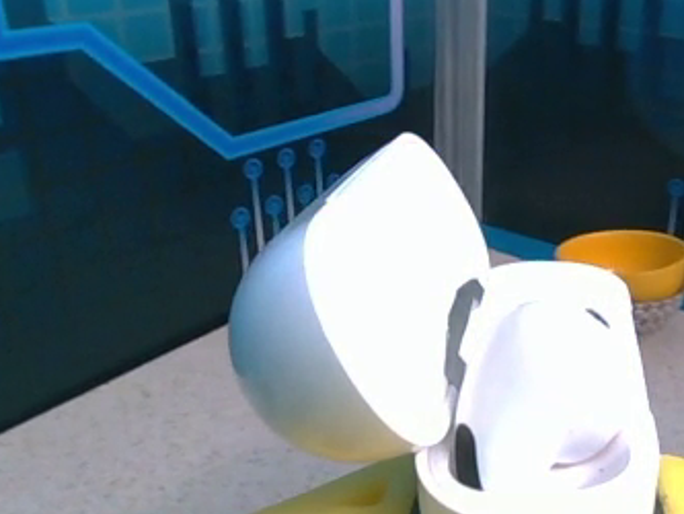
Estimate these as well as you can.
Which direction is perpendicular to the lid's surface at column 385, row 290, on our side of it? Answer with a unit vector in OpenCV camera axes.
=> [0.77, -0.47, -0.43]
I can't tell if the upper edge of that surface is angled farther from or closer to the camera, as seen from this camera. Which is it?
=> farther
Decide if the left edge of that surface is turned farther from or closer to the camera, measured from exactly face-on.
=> closer
